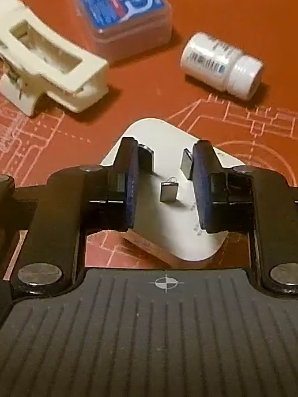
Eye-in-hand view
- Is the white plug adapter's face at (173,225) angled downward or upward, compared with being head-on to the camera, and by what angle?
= 11° up
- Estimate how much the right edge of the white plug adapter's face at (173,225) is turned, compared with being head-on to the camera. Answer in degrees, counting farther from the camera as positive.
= 0
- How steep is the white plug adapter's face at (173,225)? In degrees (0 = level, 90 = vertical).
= 8°
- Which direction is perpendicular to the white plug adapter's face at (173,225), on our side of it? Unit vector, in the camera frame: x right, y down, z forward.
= (-0.05, -0.26, -0.97)
